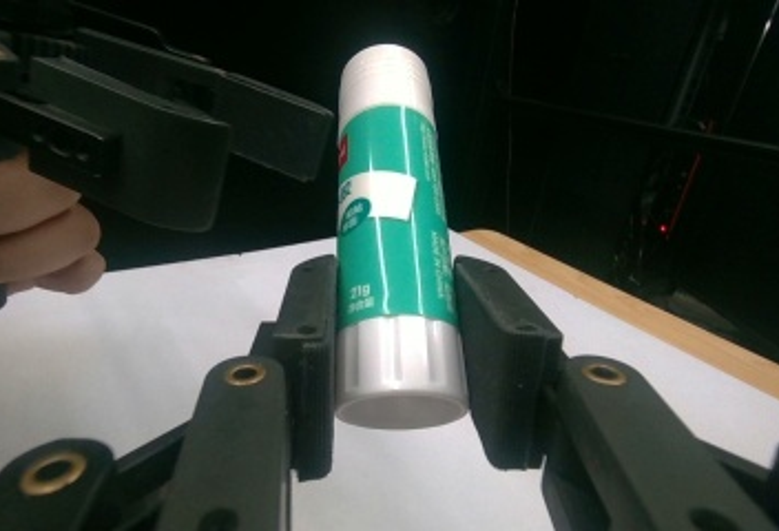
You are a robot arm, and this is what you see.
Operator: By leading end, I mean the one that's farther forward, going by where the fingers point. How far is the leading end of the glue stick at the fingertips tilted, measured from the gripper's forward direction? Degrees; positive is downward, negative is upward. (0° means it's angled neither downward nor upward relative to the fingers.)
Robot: -40
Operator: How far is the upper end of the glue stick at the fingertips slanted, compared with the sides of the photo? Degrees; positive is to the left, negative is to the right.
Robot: 2
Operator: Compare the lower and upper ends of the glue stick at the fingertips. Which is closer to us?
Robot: Lower
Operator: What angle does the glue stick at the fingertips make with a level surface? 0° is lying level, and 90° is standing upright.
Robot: 32 deg
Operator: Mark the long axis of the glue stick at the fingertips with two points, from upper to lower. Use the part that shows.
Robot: [383, 44] and [396, 428]
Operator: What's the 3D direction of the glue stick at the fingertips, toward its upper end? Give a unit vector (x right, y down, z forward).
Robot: x=-0.03, y=-0.85, z=0.53
